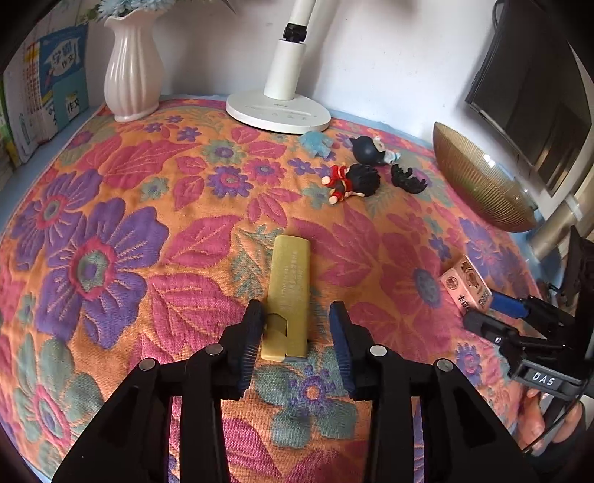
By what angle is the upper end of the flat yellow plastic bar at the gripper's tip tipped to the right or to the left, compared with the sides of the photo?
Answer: Right by 1 degree.
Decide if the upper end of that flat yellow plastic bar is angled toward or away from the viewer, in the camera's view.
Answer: Away.
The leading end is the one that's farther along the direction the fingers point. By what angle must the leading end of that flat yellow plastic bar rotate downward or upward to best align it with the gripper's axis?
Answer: Turn it down by 39 degrees.
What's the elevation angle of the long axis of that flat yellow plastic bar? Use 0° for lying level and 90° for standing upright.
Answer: 0 degrees.
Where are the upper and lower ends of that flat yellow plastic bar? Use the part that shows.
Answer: (x=288, y=235) and (x=287, y=362)
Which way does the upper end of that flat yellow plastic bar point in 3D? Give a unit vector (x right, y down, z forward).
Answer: x=-0.01, y=-0.79, z=0.61
